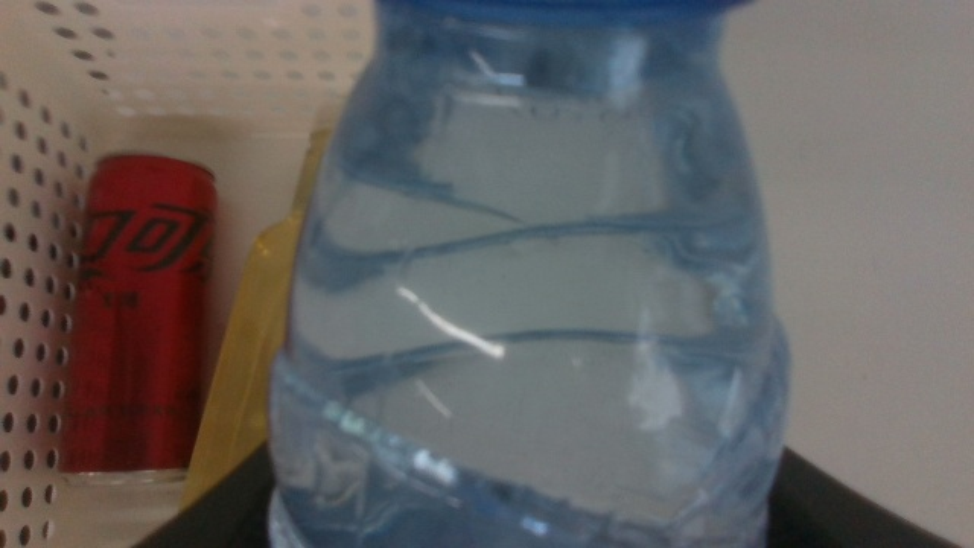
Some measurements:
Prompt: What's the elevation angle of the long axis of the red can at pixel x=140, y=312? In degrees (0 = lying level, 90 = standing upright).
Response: 3°.

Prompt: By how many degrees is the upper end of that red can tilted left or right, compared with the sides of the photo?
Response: 4° right.

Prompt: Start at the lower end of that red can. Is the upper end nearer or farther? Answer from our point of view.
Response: Farther.

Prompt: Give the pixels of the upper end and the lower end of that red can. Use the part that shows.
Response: x=150, y=155 and x=130, y=475

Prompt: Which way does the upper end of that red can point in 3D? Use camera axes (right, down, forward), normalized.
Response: x=-0.05, y=-0.97, z=0.22

